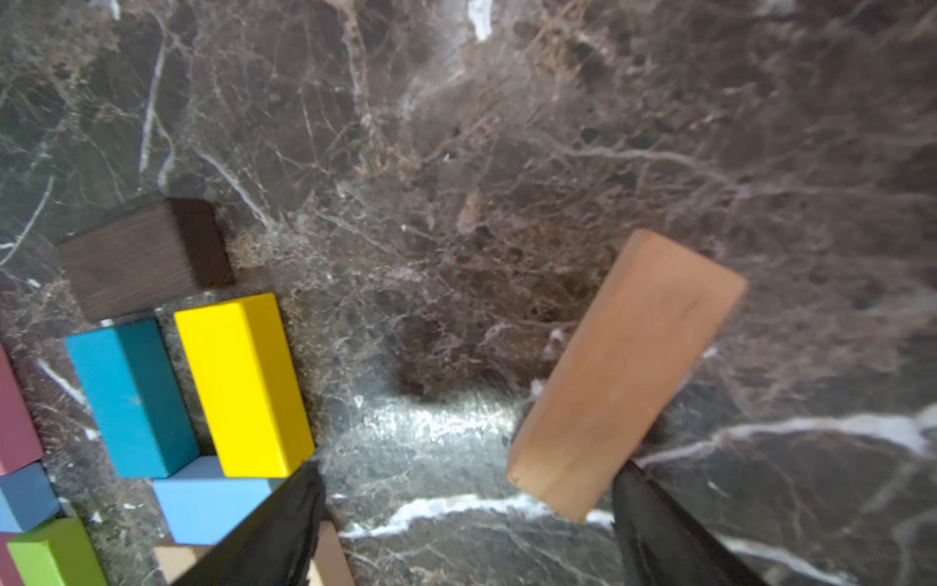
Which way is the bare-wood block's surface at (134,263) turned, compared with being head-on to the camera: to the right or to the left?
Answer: Left.
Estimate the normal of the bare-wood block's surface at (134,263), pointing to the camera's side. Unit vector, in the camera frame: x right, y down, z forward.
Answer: x=-0.22, y=0.20, z=-0.95
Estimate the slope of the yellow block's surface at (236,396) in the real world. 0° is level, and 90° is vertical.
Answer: 1°.
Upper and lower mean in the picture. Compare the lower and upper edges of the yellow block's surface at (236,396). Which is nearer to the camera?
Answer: Upper.
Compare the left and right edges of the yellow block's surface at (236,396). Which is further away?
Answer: Left.
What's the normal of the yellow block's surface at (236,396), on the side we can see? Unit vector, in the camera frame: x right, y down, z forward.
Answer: x=-0.21, y=0.21, z=-0.95
